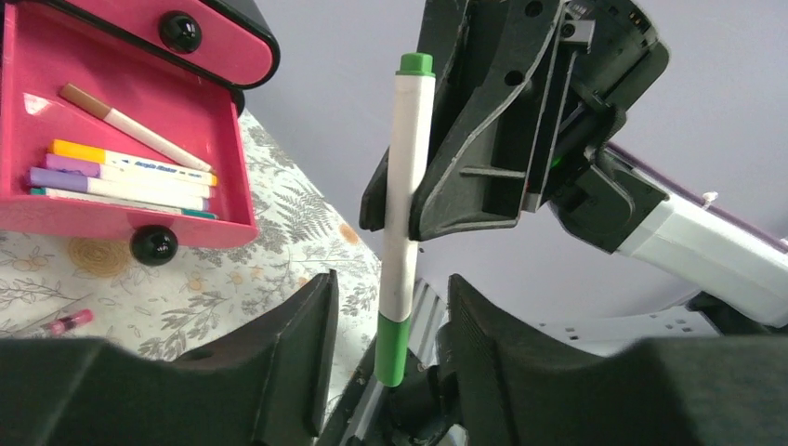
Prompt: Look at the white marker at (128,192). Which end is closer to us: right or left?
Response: left

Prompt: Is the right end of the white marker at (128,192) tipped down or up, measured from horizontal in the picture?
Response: down

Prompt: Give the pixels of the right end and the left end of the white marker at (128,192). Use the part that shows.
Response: (208,205) and (29,175)

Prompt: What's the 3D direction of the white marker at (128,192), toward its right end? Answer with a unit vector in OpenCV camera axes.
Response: (0.53, 0.12, 0.84)

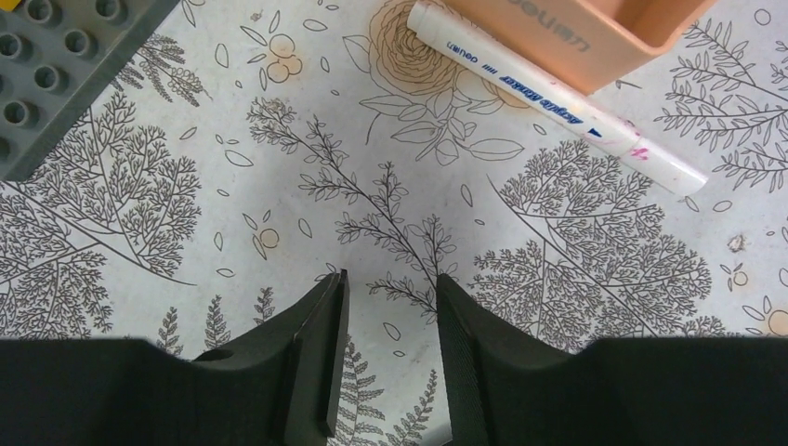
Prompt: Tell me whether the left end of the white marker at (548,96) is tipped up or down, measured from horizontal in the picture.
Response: up

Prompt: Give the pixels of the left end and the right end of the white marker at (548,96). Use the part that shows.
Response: (410,11) and (698,190)

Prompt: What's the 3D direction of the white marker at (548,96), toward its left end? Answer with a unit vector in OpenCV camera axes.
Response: (-0.86, -0.52, -0.01)

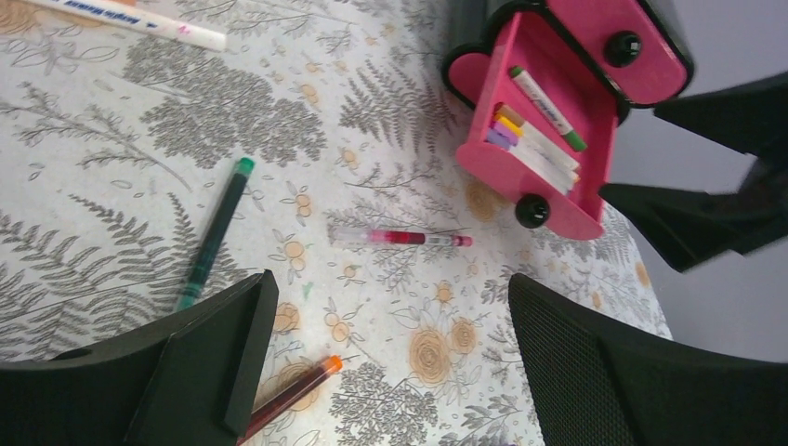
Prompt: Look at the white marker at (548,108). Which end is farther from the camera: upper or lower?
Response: lower

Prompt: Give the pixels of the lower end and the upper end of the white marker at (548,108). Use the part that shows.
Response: (583,150) and (513,66)

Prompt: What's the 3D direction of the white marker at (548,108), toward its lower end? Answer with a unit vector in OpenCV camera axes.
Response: (0.73, 0.56, 0.40)

